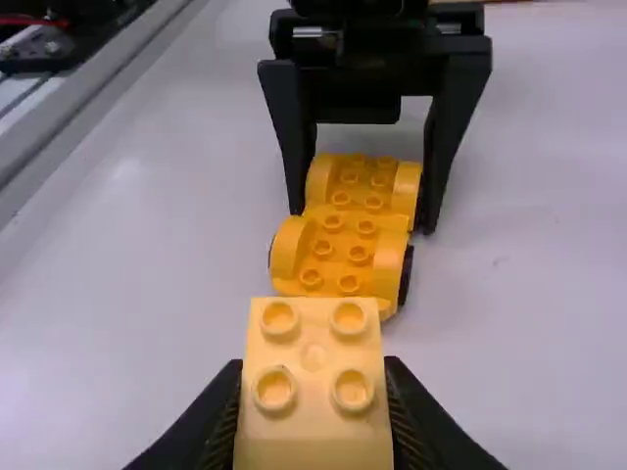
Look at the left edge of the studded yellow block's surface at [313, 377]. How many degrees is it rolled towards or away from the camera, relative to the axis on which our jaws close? 0 degrees
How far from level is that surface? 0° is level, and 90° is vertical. 8 degrees
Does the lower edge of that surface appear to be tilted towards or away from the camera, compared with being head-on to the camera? Towards the camera
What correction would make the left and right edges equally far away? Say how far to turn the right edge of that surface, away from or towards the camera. Turn it 1 degree away from the camera
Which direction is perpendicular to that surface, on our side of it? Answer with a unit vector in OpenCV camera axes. x=-0.01, y=-0.61, z=-0.80
